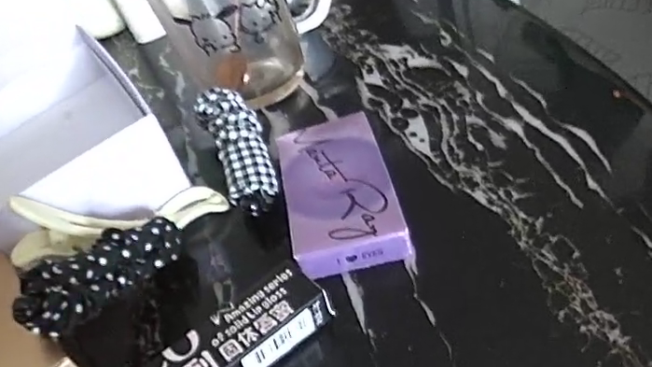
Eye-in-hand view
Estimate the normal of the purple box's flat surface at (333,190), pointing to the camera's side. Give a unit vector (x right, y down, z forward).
[-0.22, -0.74, -0.64]

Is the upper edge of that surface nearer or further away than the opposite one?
further away

